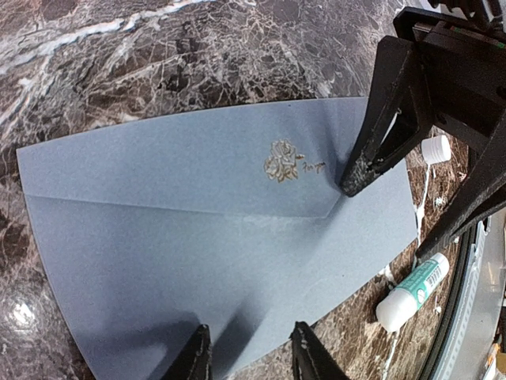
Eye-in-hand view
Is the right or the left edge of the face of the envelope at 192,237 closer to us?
Left

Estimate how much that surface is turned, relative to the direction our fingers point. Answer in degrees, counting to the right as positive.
34

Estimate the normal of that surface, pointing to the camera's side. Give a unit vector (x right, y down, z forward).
[0.51, -0.12, -0.85]

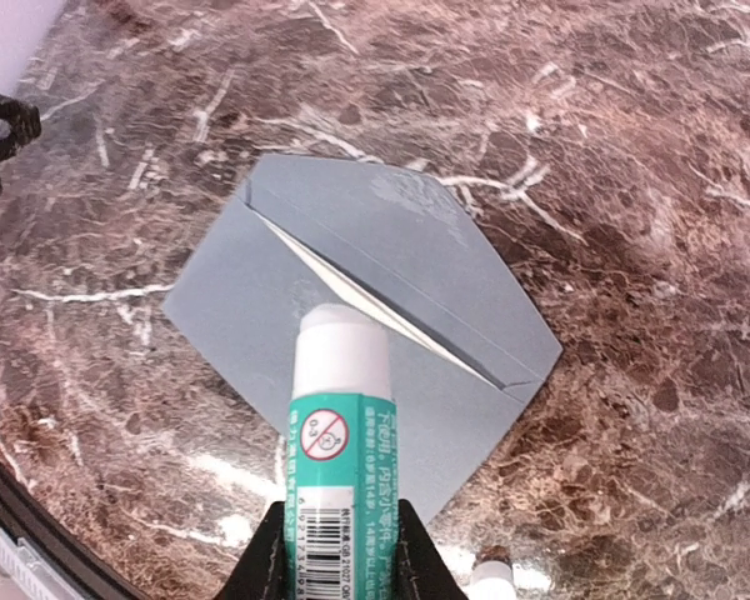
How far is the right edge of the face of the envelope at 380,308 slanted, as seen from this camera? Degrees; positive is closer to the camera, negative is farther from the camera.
13

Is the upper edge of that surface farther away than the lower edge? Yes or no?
Yes

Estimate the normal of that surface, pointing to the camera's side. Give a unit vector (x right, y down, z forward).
[-0.23, -0.18, -0.96]

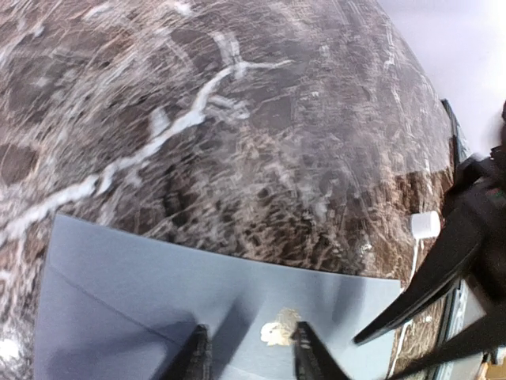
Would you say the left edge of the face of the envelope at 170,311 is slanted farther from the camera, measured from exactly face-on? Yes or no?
No

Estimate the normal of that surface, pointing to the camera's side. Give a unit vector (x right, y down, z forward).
[0.55, -0.22, -0.81]

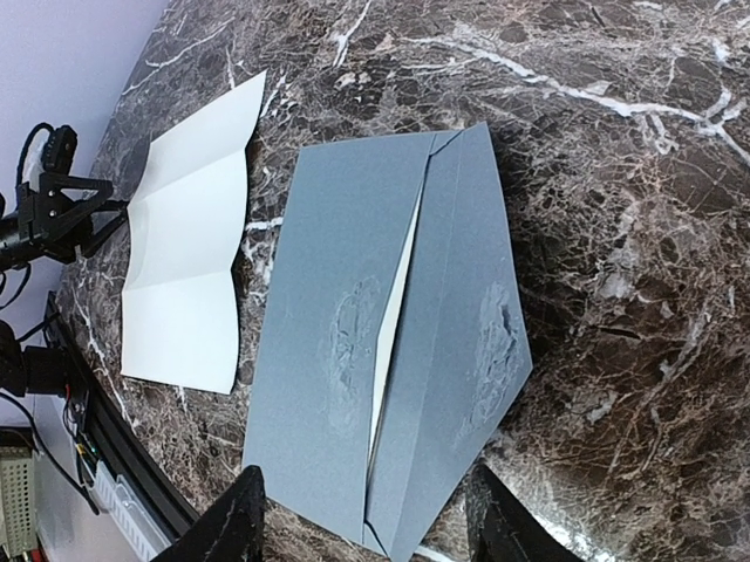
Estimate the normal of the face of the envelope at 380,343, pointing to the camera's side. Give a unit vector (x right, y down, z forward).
[-0.49, -0.18, -0.85]

